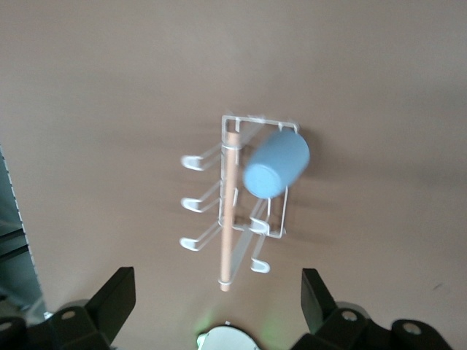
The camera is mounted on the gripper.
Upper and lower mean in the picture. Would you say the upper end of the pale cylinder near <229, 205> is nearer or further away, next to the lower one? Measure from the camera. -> Nearer
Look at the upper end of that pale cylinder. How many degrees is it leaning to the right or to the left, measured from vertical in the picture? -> 3° right
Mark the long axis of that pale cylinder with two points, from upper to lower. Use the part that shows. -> <232, 132> and <225, 281>
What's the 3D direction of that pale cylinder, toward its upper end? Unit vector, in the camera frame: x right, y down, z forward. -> x=0.05, y=-0.93, z=-0.37
